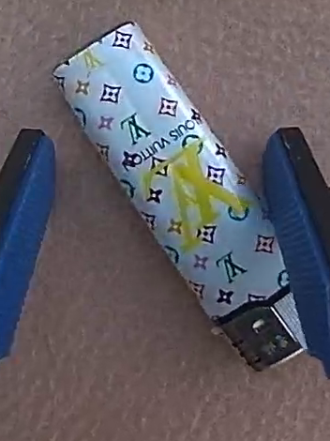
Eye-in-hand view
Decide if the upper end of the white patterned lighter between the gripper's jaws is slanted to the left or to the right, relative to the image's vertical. To the left
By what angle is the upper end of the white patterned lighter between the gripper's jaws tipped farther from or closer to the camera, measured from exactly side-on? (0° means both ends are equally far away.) 2° closer to the camera
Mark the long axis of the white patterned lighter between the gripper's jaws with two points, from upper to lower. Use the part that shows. x=95, y=39 and x=292, y=356
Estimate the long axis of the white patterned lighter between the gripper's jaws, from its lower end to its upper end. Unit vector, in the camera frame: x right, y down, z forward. x=-0.51, y=-0.86, z=-0.04
